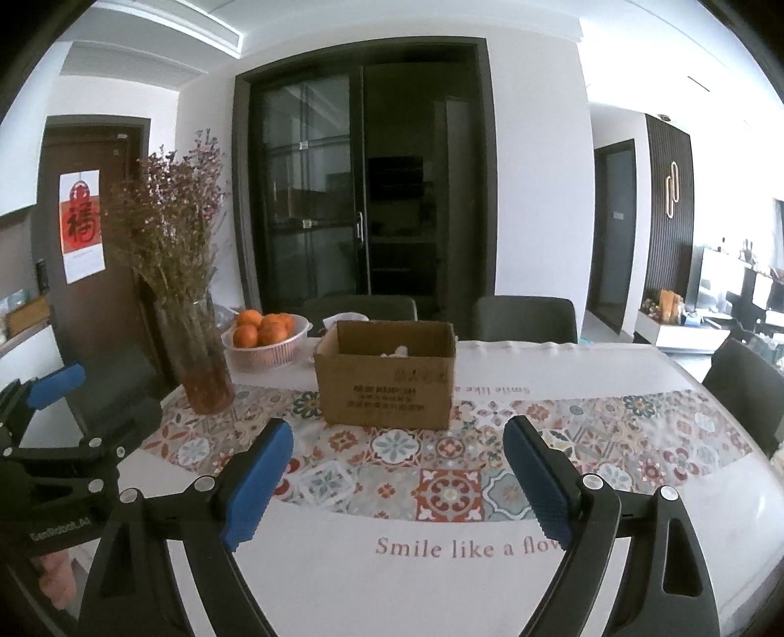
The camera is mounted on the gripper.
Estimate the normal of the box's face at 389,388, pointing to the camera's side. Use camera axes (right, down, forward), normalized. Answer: x=-0.14, y=0.37, z=-0.92
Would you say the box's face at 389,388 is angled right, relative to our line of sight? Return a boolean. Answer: False
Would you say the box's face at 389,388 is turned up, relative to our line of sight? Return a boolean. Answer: False
